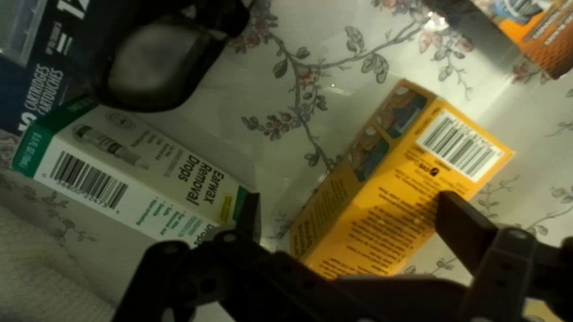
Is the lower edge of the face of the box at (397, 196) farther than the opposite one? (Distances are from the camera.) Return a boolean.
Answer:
True
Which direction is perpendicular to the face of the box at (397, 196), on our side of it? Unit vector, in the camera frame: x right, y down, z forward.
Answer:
x=0.02, y=0.40, z=-0.92
